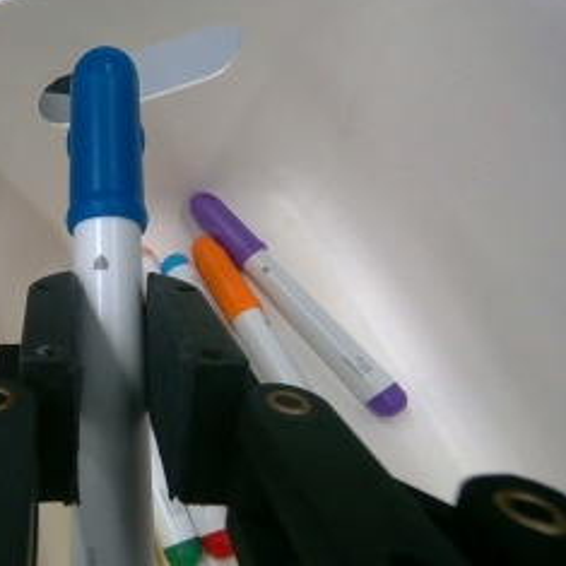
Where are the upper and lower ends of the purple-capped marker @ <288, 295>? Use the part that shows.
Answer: <194, 195> and <396, 412>
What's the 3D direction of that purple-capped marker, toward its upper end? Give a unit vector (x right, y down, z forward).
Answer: [-0.65, -0.75, 0.11]
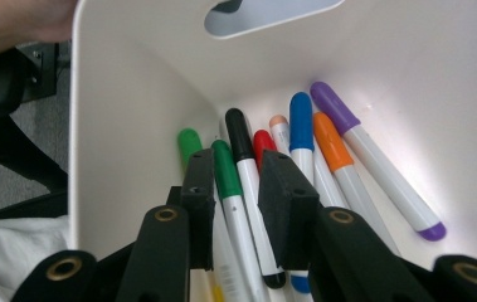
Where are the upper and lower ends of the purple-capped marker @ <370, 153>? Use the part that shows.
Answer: <314, 83> and <439, 239>
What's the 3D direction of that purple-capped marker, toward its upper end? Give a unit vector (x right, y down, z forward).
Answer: [-0.54, -0.82, 0.20]
